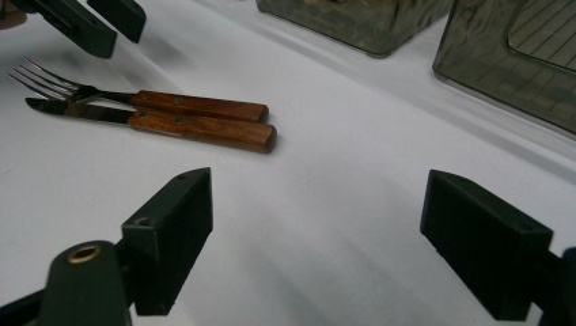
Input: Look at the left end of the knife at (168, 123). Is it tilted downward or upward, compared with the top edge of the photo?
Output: upward
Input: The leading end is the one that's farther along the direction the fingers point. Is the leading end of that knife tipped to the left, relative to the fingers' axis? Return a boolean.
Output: true
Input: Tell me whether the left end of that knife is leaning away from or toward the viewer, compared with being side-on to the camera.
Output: away from the viewer
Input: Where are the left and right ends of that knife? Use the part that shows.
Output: (26, 101) and (275, 140)
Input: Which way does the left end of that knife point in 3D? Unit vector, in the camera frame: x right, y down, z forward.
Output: x=-0.94, y=-0.17, z=0.30
